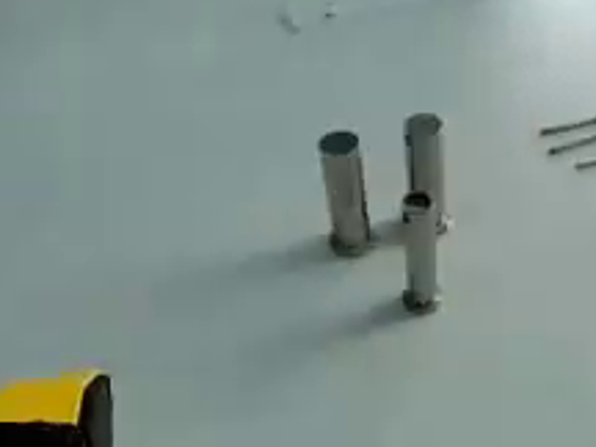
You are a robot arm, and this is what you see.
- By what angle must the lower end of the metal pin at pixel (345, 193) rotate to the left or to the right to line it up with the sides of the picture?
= turn it to the left by 7 degrees
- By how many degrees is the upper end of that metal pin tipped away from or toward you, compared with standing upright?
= away from me by 1 degree
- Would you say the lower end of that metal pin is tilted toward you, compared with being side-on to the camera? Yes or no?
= no
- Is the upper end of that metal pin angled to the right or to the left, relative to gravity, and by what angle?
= 0 degrees
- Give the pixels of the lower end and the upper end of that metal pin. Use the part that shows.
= (353, 255) and (338, 130)
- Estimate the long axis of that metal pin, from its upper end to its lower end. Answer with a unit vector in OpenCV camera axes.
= (0.14, 0.75, 0.65)
